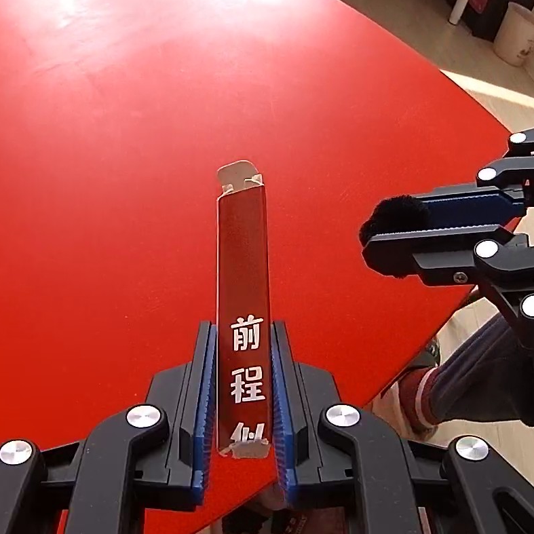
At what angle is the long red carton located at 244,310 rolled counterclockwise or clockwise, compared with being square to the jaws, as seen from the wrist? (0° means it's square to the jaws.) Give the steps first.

Ends: upper 243,160; lower 245,459
Axis, lower to upper (right, down, forward): x=-0.03, y=-0.92, z=0.38
Fingers: x=-0.07, y=-0.34, z=0.94
Result: 0°

